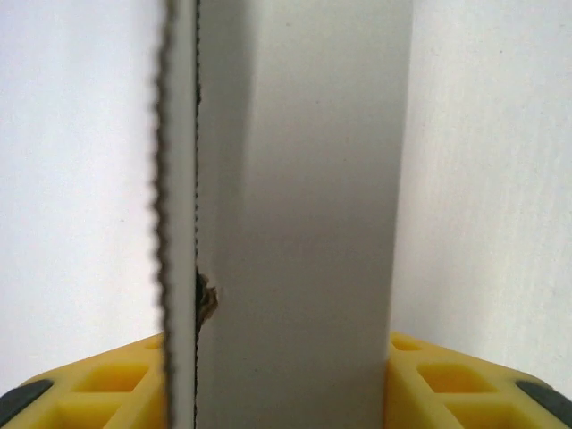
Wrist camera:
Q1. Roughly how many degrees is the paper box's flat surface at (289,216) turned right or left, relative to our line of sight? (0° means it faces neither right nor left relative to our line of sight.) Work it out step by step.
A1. Normal (right, down, forward): (0.05, 0.07, -1.00)
Result: 4 deg right

